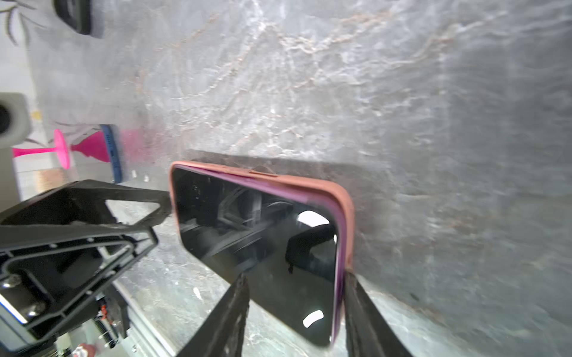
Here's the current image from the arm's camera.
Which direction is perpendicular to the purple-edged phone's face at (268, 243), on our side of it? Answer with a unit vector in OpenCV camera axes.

[-0.57, 0.23, -0.79]

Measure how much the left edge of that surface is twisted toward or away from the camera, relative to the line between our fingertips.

34 deg away from the camera.

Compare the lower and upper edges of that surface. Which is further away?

The lower edge.

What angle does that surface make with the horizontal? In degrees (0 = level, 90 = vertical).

2 deg.

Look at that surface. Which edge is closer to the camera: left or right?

The right edge.

